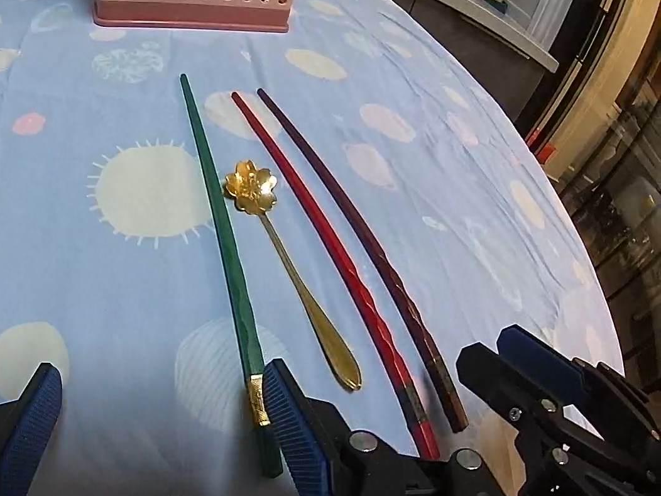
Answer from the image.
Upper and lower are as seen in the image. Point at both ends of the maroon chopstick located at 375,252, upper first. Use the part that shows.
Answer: 258,89 and 462,430
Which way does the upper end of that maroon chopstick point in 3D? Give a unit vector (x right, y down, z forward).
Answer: (-0.49, -0.81, 0.32)
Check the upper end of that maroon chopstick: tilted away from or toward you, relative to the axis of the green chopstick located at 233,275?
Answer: Toward me
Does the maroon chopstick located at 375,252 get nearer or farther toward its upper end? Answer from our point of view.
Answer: Farther
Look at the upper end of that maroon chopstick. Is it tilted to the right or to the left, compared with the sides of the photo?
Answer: To the left
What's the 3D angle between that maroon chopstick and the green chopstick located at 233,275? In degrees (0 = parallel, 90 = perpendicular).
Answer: 13°
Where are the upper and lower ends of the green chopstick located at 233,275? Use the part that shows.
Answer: 182,74 and 270,477
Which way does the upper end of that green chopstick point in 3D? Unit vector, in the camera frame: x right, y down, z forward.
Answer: (-0.32, -0.84, 0.45)
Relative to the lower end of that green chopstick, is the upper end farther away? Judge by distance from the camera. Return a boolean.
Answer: True
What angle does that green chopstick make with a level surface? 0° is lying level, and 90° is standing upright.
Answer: 1°
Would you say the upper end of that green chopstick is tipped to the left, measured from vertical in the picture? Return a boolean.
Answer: True
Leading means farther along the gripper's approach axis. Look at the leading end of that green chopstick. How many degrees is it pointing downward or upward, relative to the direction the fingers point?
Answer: 44° upward
